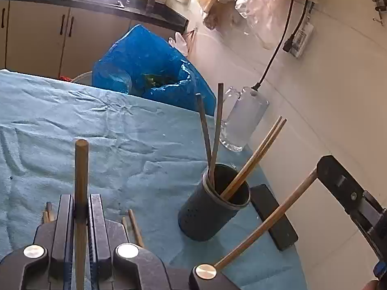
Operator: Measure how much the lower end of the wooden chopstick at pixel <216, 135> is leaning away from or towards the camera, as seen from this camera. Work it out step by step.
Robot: Ends: lower <208, 188>; upper <221, 82>
Axis, upper to lower (right, down, forward): x=-0.09, y=0.89, z=0.45
Result: 25° away from the camera
